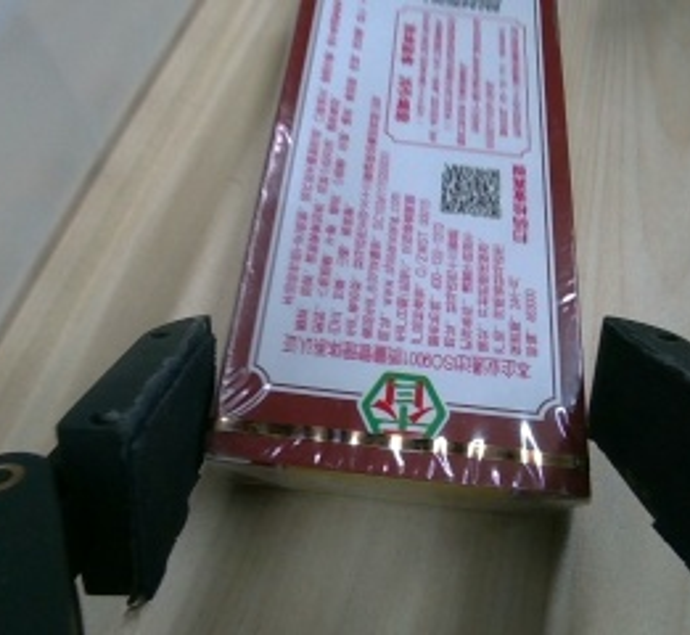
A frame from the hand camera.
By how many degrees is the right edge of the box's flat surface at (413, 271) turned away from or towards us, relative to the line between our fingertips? Away from us by 3 degrees
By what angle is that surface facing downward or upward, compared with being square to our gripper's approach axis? Upward by 40 degrees
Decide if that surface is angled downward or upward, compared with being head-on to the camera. Upward
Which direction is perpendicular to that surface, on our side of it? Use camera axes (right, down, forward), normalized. (0.03, -0.39, -0.92)
